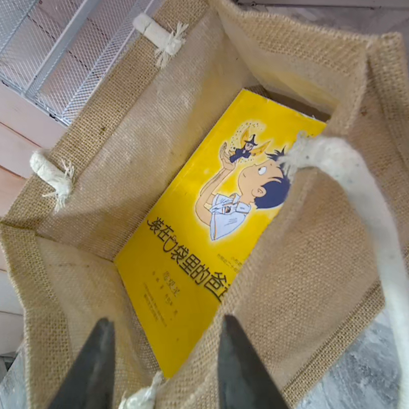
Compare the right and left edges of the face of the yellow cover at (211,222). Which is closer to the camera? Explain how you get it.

Normal (right, down, forward): (-0.56, -0.34, -0.76)
Result: right

